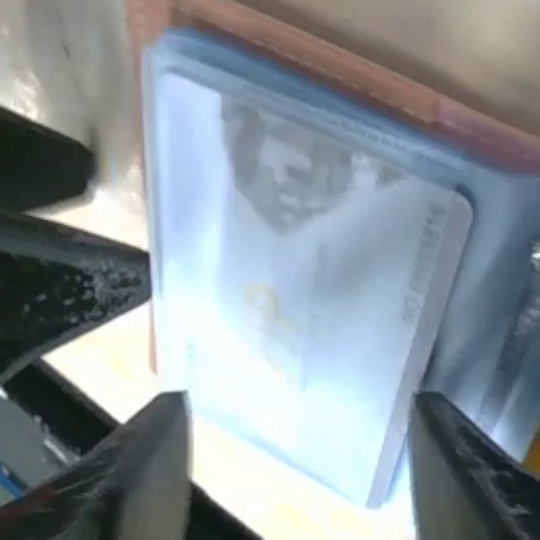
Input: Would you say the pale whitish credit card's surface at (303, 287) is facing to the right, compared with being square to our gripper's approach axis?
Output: no
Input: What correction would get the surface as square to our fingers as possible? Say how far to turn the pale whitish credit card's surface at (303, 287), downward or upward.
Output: turn it 9° down
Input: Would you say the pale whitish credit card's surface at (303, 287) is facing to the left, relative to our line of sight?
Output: yes
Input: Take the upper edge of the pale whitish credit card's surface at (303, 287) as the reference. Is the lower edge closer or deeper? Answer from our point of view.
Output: deeper
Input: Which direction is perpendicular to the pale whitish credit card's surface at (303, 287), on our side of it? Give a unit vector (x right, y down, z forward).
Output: [-0.57, 0.54, -0.62]
